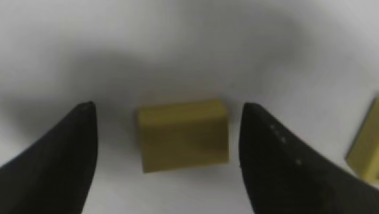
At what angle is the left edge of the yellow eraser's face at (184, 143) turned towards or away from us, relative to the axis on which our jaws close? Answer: Towards by 6 deg
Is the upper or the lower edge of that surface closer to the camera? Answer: Upper
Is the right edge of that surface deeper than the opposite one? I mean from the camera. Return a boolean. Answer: True
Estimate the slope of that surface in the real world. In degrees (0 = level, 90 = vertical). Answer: 1 deg
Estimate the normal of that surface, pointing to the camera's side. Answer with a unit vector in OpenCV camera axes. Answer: [0.17, 0.46, -0.87]
